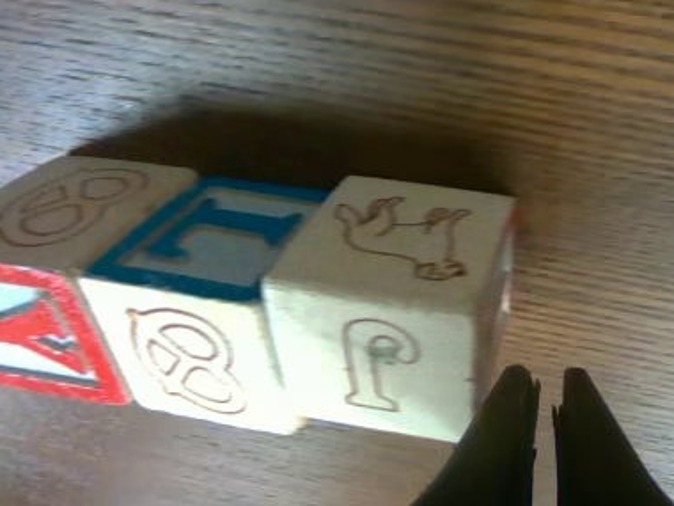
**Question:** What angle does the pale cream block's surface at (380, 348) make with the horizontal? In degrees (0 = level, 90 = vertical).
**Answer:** 2 degrees

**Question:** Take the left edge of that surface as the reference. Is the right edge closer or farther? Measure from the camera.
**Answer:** Closer

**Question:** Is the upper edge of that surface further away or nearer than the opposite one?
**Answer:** Nearer

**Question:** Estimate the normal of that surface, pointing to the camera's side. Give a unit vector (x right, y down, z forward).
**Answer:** x=-0.41, y=0.56, z=-0.72

